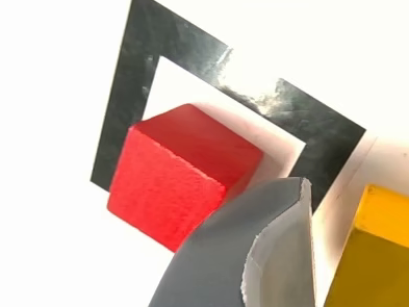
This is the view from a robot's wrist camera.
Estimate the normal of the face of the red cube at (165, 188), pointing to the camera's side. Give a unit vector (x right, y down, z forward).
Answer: [-0.47, 0.30, -0.83]
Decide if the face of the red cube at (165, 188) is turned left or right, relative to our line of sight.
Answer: left
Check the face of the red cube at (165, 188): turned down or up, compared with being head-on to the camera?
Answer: down
